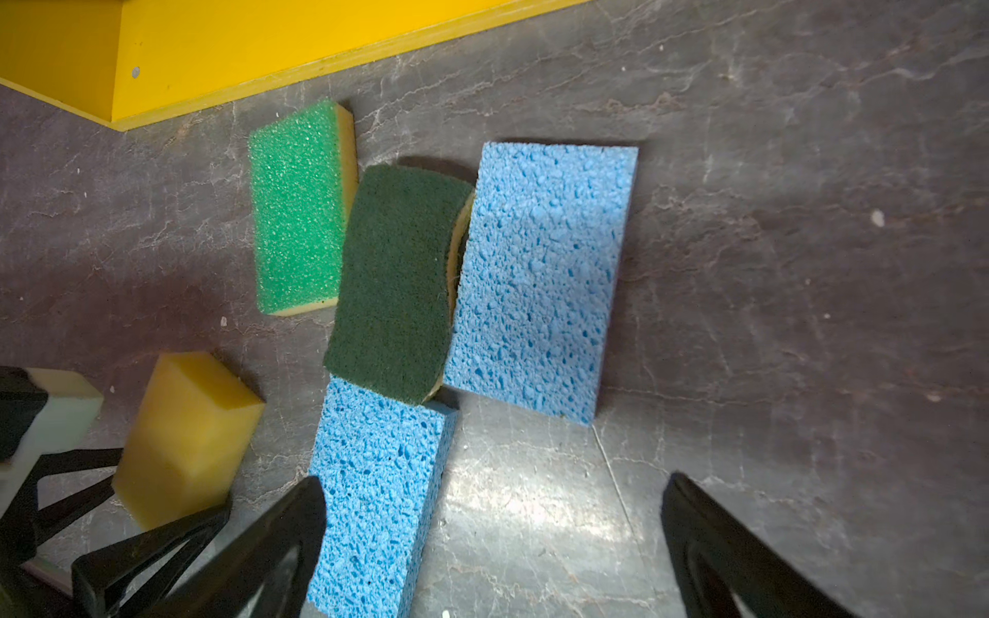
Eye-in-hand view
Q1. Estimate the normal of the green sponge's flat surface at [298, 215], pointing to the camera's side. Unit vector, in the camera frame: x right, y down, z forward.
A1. x=-0.29, y=-0.05, z=-0.96

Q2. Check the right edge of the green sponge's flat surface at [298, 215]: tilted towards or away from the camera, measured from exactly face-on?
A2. towards

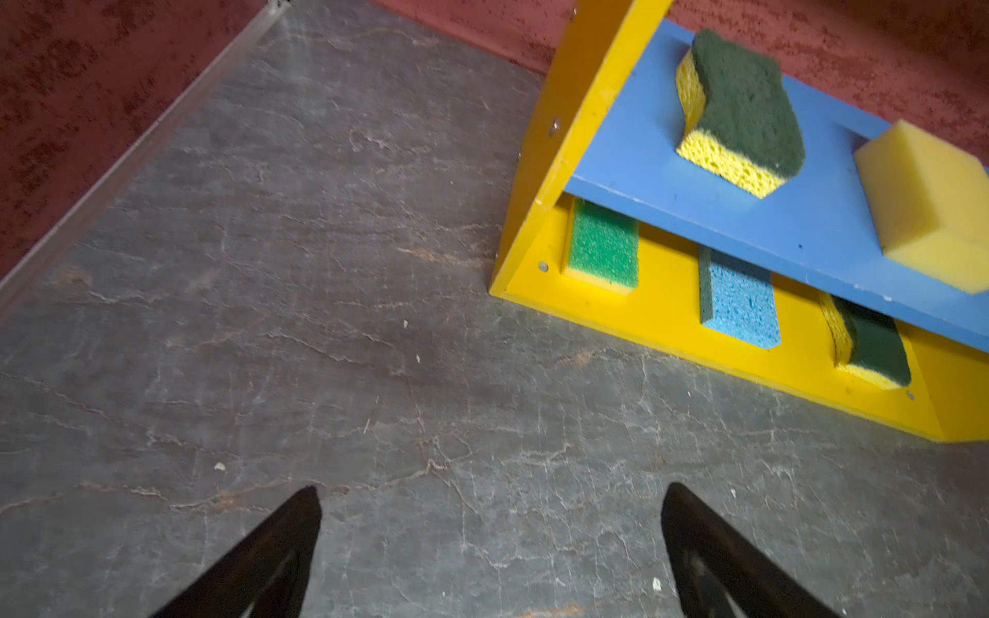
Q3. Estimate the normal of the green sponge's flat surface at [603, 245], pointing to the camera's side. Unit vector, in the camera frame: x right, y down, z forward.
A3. x=0.24, y=-0.39, z=-0.89

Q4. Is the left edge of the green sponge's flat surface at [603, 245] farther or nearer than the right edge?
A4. nearer

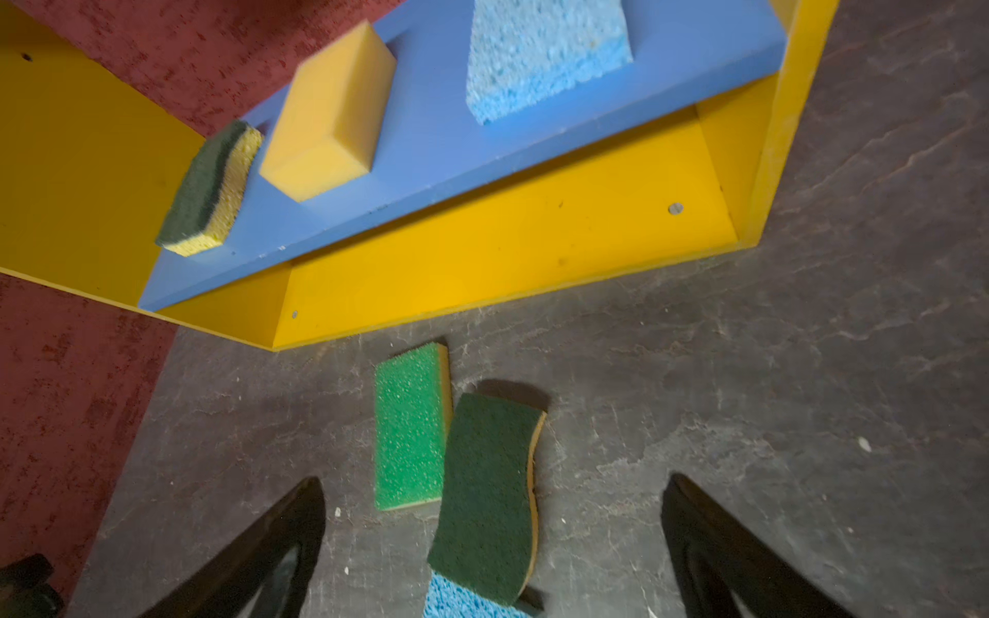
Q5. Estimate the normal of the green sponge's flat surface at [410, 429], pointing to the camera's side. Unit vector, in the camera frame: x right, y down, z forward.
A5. x=-0.43, y=-0.36, z=-0.83

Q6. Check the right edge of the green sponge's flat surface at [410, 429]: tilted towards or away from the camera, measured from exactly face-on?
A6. towards

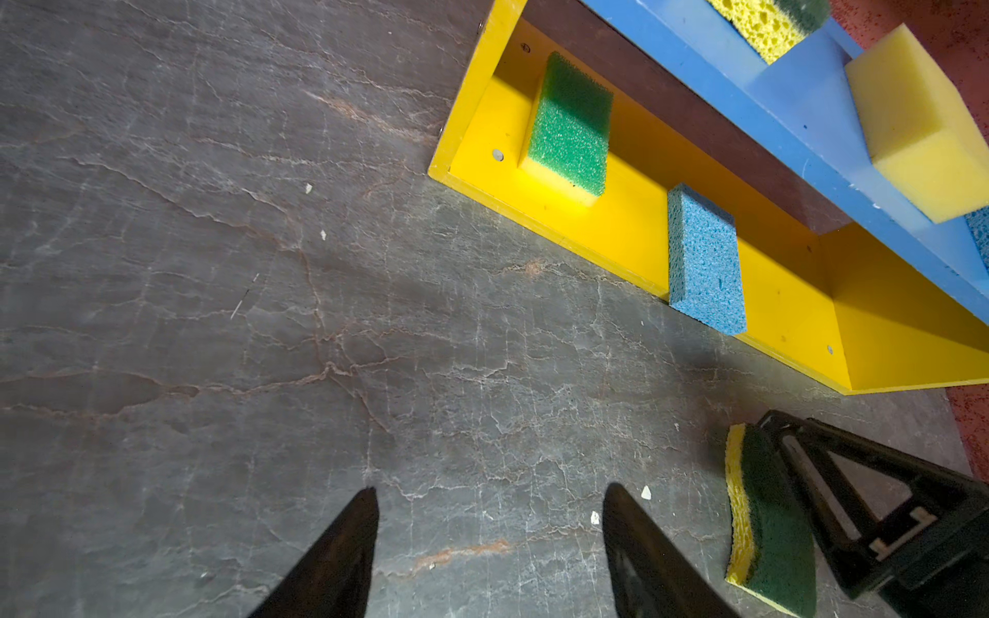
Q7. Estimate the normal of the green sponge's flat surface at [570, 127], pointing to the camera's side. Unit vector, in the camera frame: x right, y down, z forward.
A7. x=0.42, y=-0.29, z=-0.86

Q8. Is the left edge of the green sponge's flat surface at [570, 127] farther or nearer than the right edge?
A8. nearer

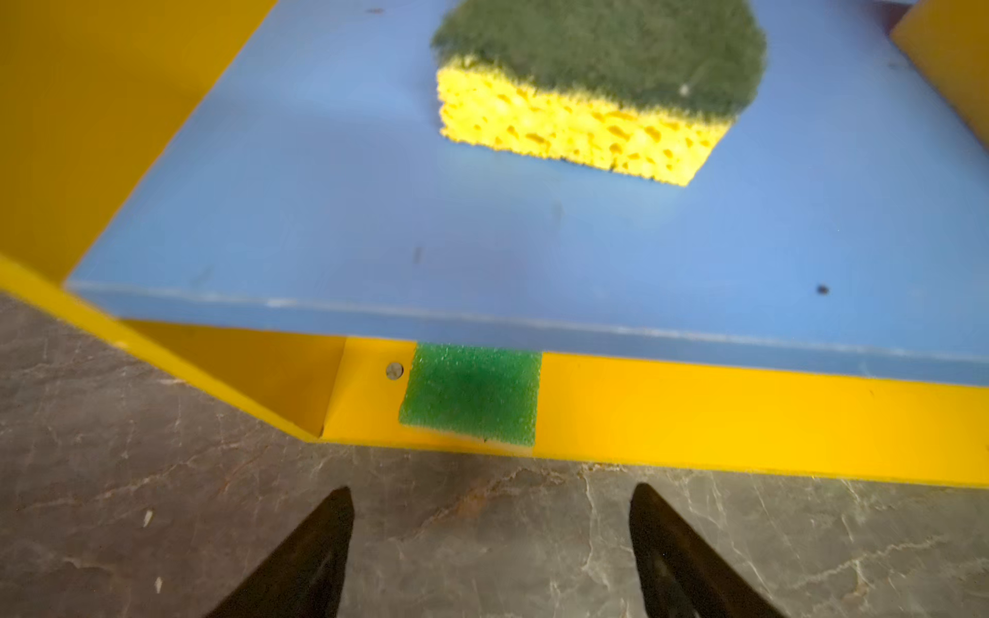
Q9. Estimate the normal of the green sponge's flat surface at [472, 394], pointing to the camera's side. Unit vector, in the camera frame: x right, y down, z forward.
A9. x=0.05, y=-0.48, z=-0.88

